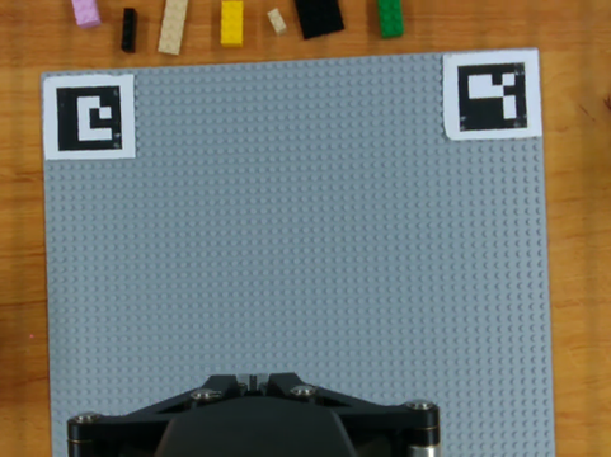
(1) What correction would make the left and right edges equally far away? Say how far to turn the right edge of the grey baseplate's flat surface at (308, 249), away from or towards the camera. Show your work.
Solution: Normal (right, down, forward): [0.03, -0.03, -1.00]
Result: Turn it towards the camera by 2 degrees
